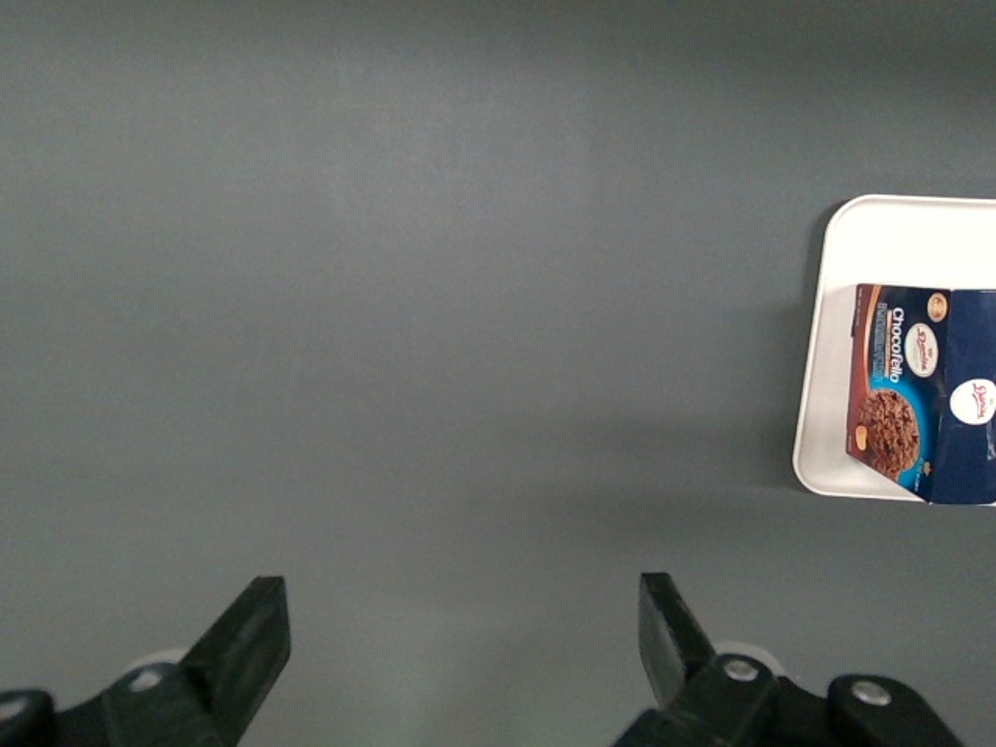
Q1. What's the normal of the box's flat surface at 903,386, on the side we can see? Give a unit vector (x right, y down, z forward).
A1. x=-1.00, y=-0.03, z=0.09

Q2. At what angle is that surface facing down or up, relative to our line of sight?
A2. 4 deg up

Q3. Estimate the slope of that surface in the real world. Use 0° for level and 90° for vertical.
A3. 87 deg

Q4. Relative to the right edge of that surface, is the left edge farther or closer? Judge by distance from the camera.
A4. Farther

